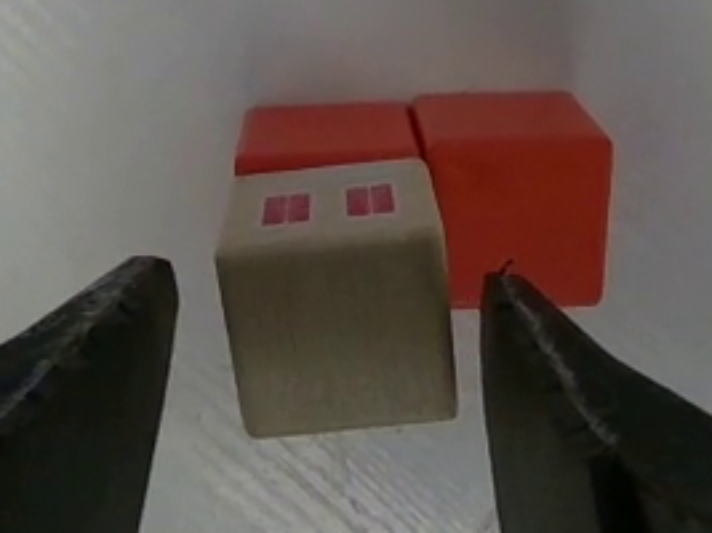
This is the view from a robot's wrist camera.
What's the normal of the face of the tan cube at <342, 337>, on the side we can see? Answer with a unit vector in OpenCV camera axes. [0.04, 0.39, -0.92]
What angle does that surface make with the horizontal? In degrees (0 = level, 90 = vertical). 2°
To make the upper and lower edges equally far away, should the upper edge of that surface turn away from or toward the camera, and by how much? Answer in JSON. {"turn": "away", "degrees": 27}
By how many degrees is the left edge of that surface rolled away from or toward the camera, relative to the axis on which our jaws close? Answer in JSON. {"direction": "toward", "degrees": 3}
